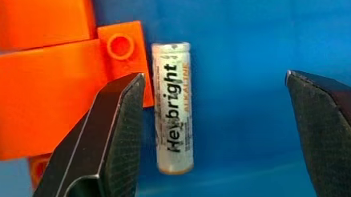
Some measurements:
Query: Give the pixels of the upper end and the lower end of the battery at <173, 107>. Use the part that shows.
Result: <169, 43> and <177, 174>
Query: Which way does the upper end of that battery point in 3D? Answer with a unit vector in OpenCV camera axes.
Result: [-0.06, -0.98, -0.21]
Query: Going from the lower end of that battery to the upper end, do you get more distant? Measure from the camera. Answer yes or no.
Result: No
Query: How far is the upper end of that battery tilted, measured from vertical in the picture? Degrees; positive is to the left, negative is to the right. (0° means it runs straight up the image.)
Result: 3
